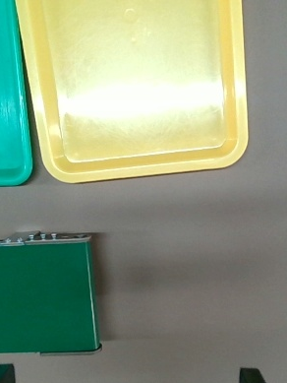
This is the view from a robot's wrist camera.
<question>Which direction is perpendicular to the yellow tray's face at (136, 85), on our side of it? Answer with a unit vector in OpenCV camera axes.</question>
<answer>(-0.05, 0.12, -0.99)</answer>
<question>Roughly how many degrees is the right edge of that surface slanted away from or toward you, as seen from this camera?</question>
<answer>4 deg toward me</answer>
